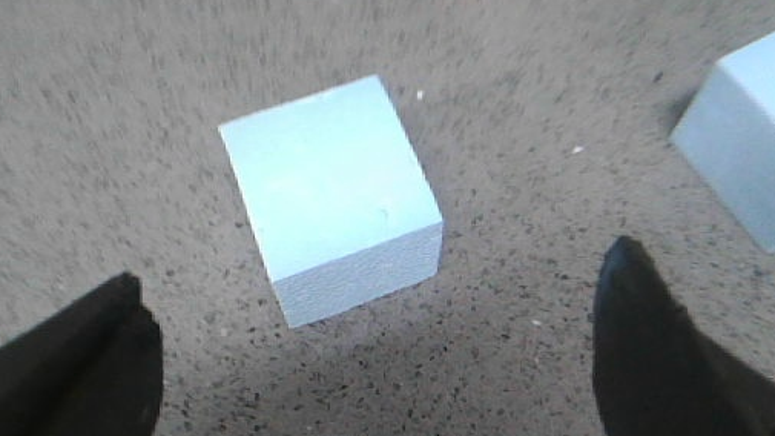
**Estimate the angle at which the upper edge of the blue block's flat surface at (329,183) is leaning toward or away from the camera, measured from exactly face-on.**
Away from the camera by 26°

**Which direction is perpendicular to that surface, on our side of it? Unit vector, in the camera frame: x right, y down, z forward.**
x=-0.02, y=-0.40, z=-0.92

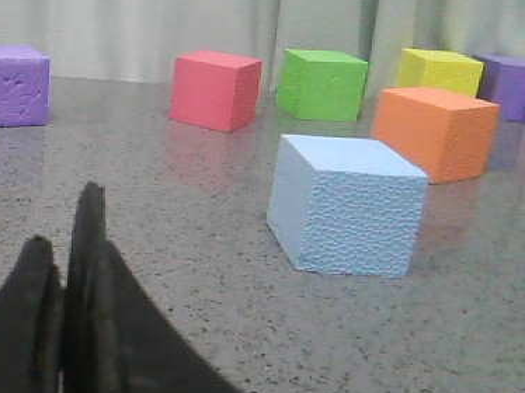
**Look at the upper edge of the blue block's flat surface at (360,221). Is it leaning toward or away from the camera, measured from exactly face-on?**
Toward the camera

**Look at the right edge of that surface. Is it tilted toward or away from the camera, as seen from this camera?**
Away from the camera

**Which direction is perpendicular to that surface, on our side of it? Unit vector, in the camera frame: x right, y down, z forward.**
x=0.24, y=0.37, z=-0.90

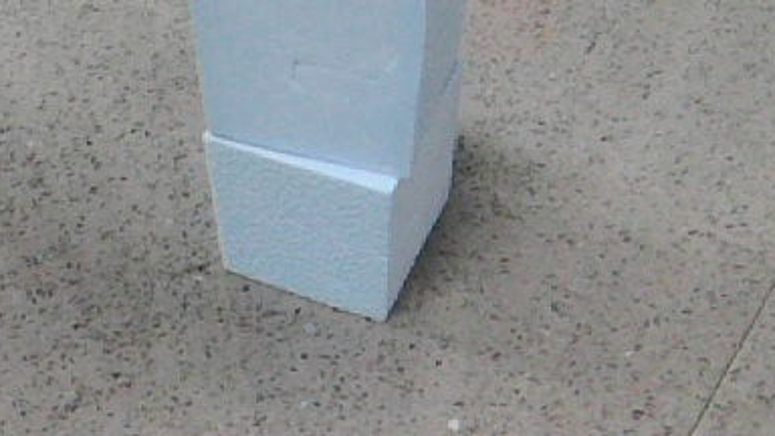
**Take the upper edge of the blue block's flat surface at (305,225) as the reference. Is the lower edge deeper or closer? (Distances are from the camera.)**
Deeper

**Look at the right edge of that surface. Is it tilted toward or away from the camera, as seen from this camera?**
Toward the camera

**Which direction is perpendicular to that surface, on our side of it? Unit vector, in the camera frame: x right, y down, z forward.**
x=-0.38, y=0.67, z=-0.64

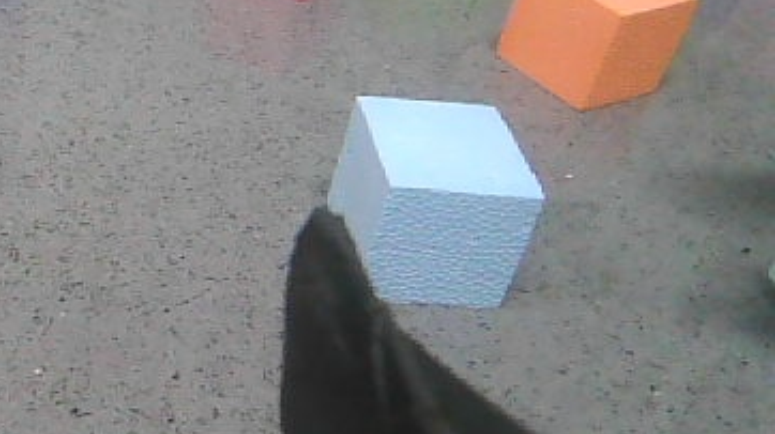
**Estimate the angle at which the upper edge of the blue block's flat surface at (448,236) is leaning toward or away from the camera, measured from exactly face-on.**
Toward the camera by 43°

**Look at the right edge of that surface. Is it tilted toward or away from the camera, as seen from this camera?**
Away from the camera

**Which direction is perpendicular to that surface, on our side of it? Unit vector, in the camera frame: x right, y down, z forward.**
x=0.18, y=0.65, z=-0.74

